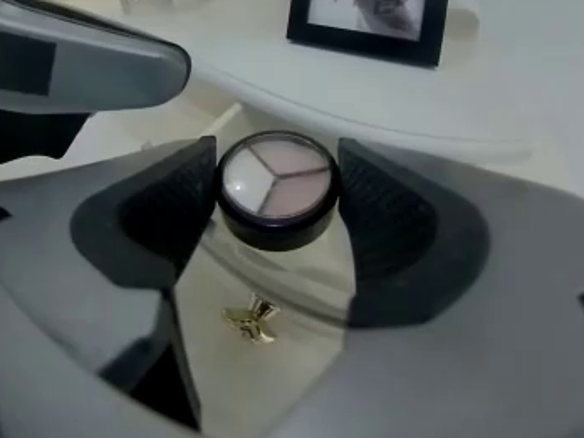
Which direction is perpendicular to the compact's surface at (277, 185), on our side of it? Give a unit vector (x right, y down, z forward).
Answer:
[0.00, -0.02, -1.00]
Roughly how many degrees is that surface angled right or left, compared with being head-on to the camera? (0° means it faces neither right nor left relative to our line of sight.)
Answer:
left by 3°
